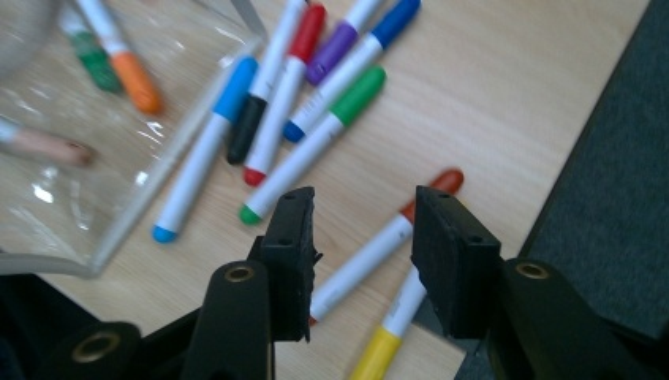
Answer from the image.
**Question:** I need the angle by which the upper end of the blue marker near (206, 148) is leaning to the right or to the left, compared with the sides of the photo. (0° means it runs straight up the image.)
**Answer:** to the right by 27 deg

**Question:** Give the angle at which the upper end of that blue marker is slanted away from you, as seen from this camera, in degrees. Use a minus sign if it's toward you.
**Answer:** 3

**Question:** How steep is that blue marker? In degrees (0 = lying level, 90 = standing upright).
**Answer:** 3 deg

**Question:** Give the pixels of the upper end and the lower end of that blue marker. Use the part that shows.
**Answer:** (252, 58) and (159, 242)

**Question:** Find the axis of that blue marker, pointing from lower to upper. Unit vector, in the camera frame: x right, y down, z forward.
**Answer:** [0.41, -0.90, 0.10]

